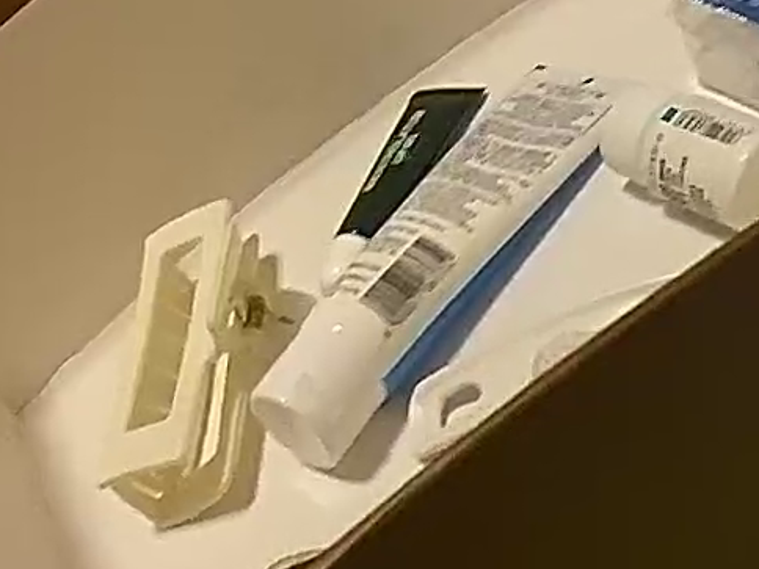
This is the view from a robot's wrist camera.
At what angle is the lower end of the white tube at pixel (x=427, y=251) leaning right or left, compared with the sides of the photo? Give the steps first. Ends: lower (x=279, y=443); upper (x=589, y=71)
Result: 40 deg left
